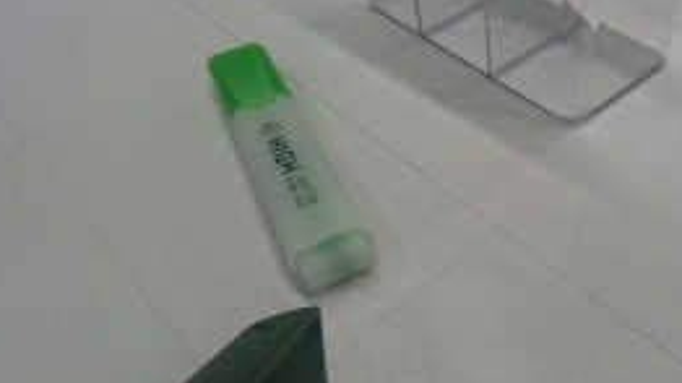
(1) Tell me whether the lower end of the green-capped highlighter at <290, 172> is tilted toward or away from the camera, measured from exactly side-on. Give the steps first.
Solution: Ends: lower <340, 279>; upper <234, 49>
Axis, upper to lower (right, down, forward): (0.30, 0.61, -0.73)
Result: toward the camera
